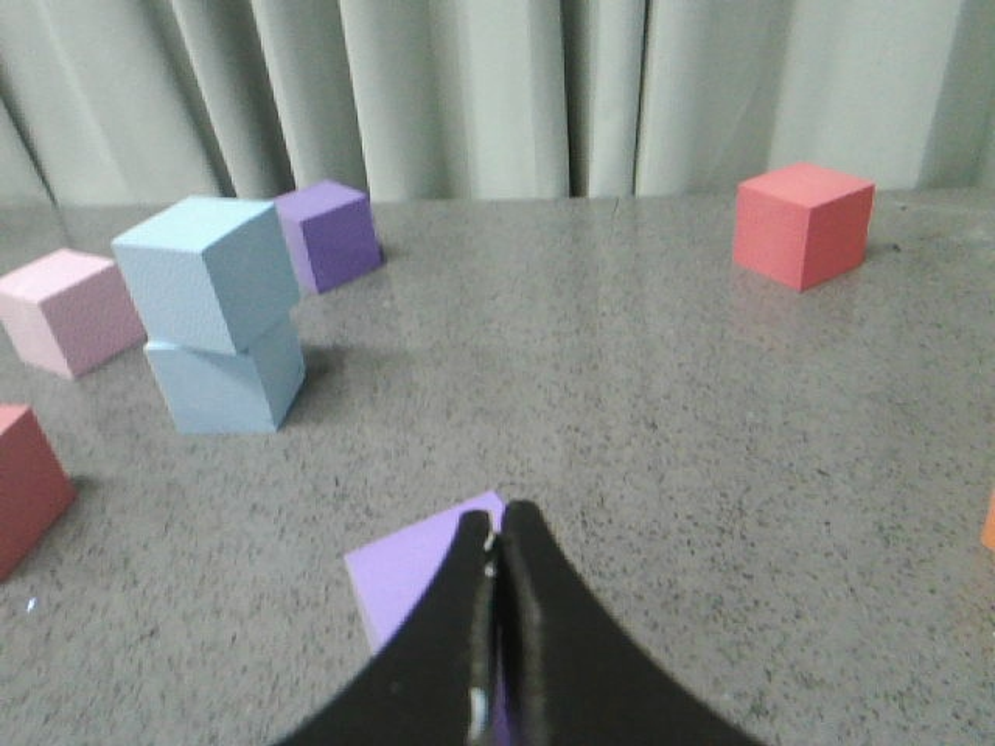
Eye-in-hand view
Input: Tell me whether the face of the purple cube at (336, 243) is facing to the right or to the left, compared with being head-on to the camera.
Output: to the right
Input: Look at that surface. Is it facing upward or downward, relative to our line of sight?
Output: downward
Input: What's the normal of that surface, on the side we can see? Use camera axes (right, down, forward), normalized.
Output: x=0.68, y=0.35, z=-0.65
